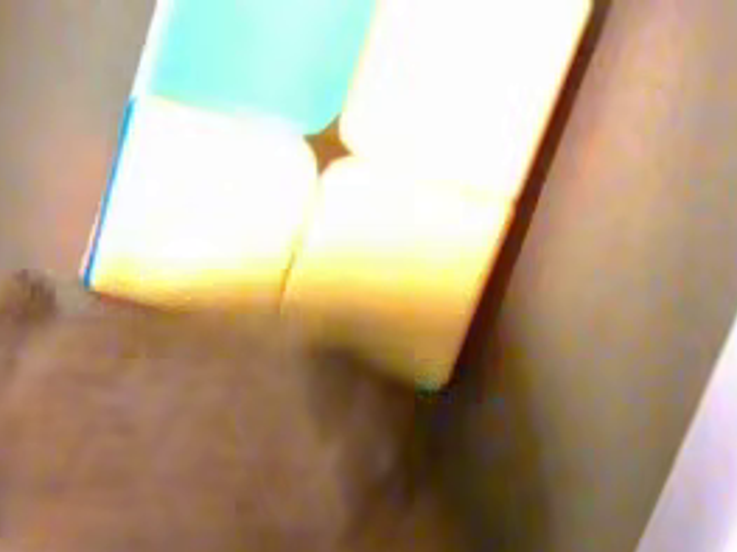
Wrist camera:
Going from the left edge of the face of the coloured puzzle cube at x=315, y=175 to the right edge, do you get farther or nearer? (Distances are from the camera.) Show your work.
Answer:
Normal (right, down, forward): (0.25, 0.06, -0.97)
Result: farther
